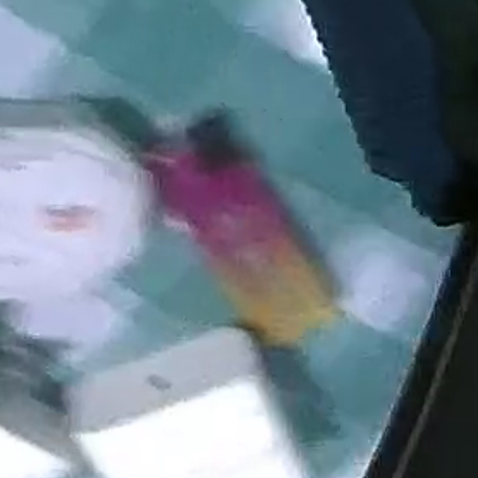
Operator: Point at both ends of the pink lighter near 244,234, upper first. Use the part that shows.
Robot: 177,131 and 311,335
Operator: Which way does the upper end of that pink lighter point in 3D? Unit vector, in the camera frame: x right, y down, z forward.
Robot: [-0.45, -0.72, -0.54]
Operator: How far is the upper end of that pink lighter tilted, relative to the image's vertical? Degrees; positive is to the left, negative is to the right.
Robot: 33
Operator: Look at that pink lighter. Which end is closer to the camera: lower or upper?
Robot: upper
